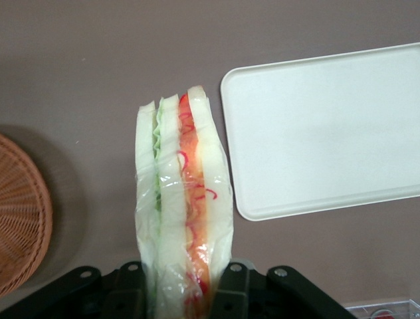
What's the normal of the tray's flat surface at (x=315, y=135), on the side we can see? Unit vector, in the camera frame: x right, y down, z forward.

(0.03, 0.08, -1.00)

